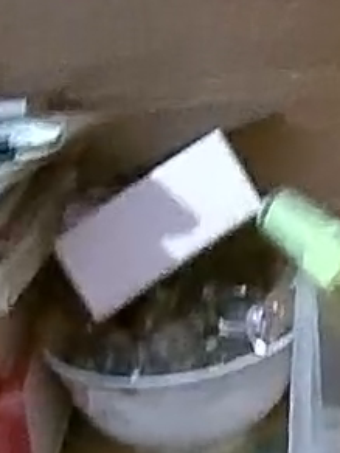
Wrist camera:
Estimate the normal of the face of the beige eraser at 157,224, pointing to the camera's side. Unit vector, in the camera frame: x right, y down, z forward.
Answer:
x=-0.11, y=0.05, z=-0.99
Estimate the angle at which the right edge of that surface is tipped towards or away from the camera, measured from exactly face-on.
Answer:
7 degrees towards.
